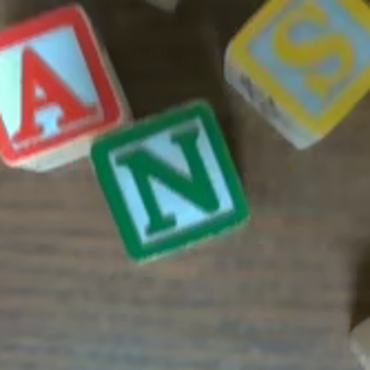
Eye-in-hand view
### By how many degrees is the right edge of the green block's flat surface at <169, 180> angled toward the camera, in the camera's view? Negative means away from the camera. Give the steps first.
Normal (right, down, forward): x=-0.03, y=-0.01, z=-1.00
Result: 3

